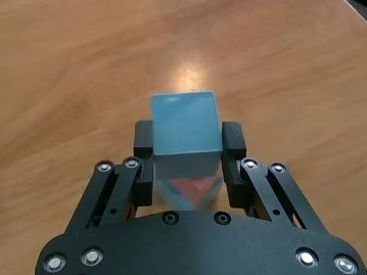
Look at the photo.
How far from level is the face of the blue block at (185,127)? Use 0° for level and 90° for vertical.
6°
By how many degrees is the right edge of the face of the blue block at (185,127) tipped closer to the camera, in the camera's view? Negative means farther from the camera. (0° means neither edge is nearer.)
0
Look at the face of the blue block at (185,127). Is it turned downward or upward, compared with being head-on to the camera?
up
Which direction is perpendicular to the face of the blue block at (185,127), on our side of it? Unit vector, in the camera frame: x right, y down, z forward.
[-0.01, -0.51, -0.86]
